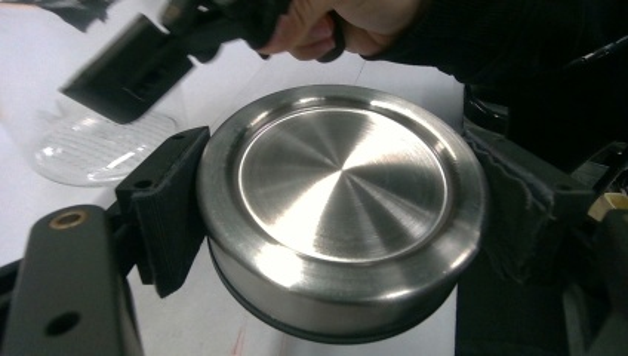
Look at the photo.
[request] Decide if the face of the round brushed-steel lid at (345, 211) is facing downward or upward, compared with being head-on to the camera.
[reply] Up.
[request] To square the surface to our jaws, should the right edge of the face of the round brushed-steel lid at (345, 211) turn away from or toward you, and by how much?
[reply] Turn it 1° toward me.
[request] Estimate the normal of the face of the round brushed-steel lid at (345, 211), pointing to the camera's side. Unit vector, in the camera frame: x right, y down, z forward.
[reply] (0.01, -0.64, -0.77)
